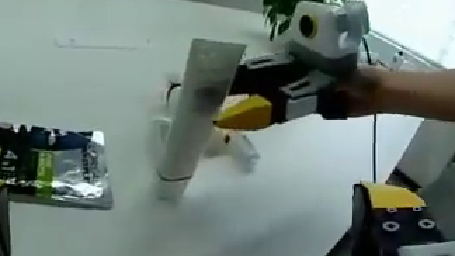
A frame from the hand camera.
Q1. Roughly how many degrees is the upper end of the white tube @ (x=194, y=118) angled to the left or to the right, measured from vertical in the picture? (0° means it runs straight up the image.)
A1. 20° right

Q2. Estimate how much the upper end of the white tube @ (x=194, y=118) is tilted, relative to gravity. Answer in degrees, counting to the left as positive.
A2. 1

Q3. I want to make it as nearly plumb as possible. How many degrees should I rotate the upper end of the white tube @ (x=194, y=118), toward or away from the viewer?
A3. turn it 2° toward the viewer

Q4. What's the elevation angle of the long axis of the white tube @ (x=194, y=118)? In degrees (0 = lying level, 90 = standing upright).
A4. 88°

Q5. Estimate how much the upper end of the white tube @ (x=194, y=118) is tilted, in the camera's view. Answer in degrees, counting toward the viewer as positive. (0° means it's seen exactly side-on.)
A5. 32

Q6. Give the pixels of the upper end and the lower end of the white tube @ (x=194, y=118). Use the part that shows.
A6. (x=222, y=36) and (x=164, y=198)

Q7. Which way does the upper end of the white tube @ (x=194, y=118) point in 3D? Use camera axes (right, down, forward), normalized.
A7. x=0.34, y=-0.81, z=-0.48

